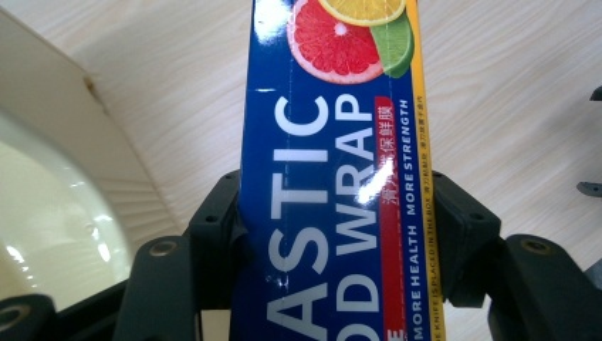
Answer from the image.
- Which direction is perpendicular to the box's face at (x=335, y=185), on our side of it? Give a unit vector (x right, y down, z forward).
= (-0.01, -0.26, -0.97)
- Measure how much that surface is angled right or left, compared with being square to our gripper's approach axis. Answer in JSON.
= {"direction": "left", "degrees": 1}
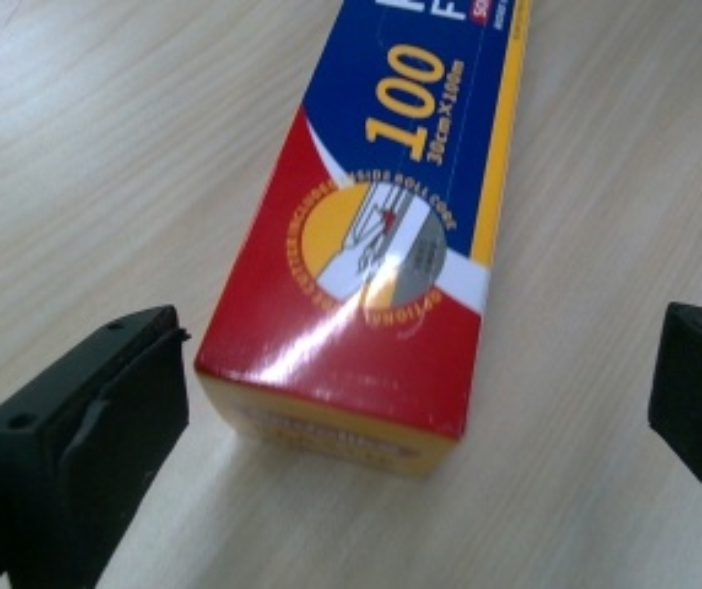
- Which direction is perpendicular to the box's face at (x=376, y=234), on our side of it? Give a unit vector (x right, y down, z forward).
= (0.03, -0.40, -0.91)
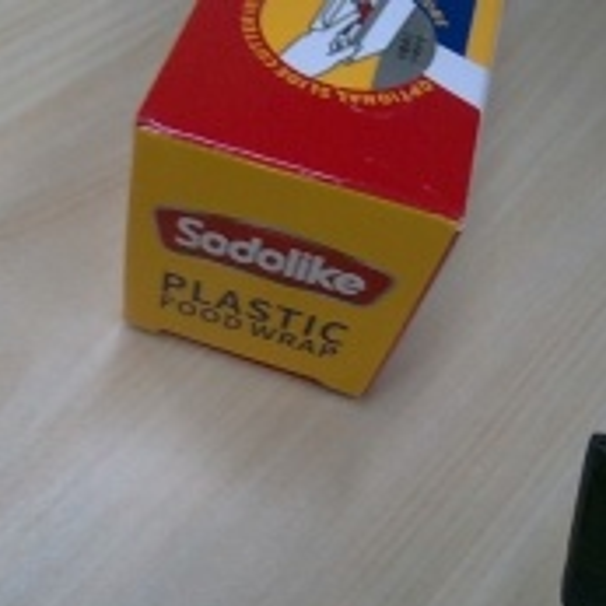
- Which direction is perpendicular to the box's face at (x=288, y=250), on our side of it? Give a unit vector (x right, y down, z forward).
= (-0.19, 0.71, -0.67)
